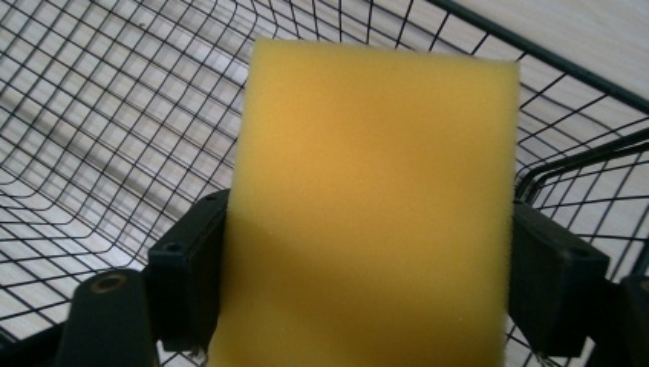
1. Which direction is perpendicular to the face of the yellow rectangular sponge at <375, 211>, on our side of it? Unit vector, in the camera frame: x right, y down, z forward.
x=-0.05, y=-0.03, z=-1.00
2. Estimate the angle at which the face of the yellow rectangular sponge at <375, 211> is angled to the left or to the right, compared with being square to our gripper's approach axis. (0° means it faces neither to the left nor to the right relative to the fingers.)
left by 4 degrees
